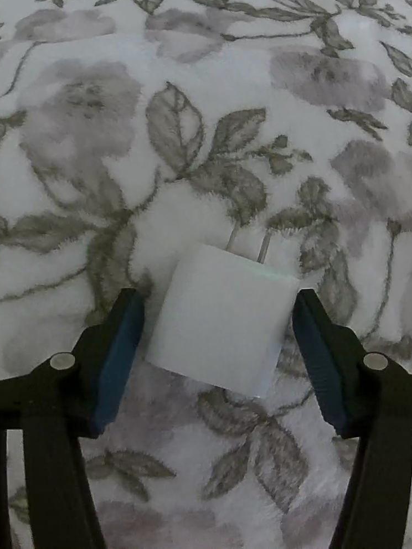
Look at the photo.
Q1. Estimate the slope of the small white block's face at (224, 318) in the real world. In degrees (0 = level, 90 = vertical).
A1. 3°.

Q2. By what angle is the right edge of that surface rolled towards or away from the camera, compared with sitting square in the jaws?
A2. Away by 6°.

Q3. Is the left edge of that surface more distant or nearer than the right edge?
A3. Nearer.

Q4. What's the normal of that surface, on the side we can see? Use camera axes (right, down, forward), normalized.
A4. [0.09, -0.22, -0.97]

